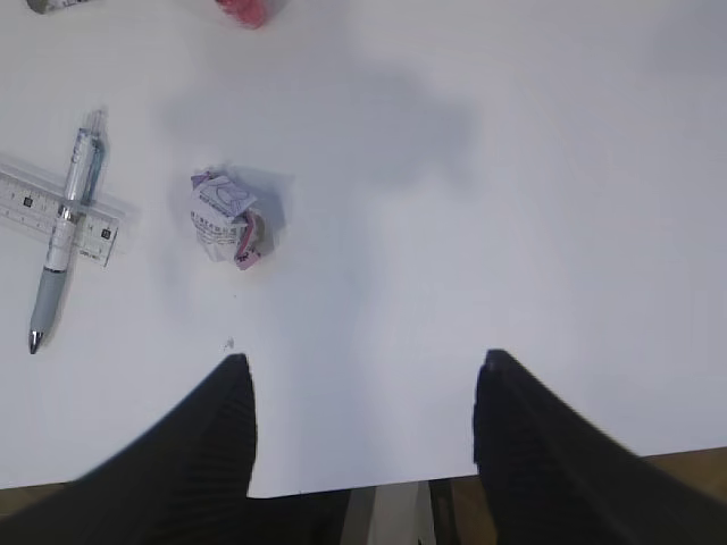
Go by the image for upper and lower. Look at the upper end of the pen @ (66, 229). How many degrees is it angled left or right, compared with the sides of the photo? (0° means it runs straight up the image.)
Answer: 16 degrees right.
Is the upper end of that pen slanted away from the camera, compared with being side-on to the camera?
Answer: No.
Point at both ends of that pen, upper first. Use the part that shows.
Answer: (100, 110) and (31, 353)
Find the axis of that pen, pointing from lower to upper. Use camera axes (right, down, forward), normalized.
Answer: [0.33, -0.93, -0.16]
